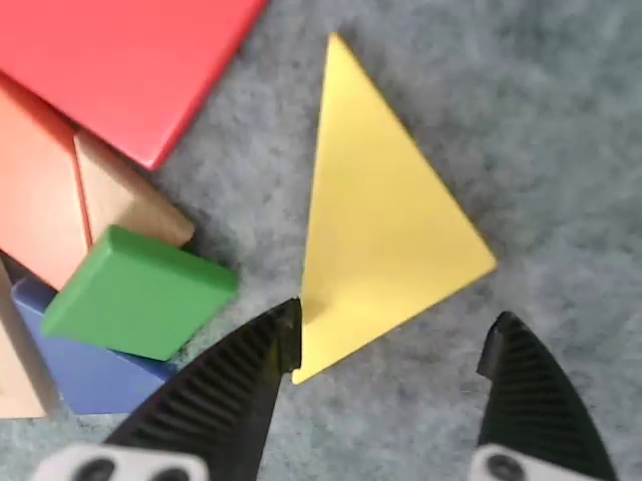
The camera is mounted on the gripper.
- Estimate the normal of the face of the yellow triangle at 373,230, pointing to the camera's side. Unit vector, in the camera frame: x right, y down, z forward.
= (-0.09, 0.46, -0.88)
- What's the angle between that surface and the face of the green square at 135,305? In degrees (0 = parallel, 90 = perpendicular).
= 24 degrees
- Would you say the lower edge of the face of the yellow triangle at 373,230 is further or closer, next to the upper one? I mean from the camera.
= further
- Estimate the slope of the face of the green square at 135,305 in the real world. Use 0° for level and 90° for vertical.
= 21 degrees
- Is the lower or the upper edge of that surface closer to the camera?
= upper
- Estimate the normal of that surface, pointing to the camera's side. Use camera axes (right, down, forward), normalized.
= (0.21, 0.67, -0.71)
